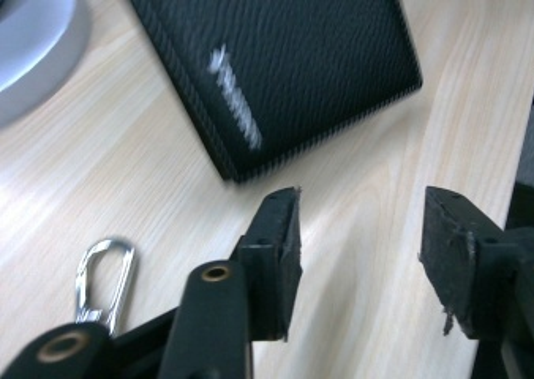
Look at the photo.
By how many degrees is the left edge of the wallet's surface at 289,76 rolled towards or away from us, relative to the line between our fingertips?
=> towards by 29 degrees
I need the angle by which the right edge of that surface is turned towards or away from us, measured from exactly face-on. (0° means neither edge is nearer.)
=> away by 21 degrees
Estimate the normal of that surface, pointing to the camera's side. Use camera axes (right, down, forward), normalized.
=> x=0.30, y=0.16, z=-0.94
